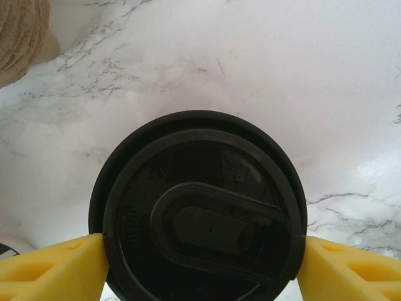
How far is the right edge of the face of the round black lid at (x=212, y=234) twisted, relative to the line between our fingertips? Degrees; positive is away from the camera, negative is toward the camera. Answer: -2
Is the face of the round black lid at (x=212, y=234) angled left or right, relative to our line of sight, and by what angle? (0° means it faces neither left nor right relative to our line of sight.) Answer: 0°
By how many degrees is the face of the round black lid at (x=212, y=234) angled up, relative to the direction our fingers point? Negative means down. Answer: 24
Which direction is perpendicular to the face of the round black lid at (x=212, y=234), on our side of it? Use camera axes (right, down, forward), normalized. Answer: x=-0.04, y=0.03, z=-1.00
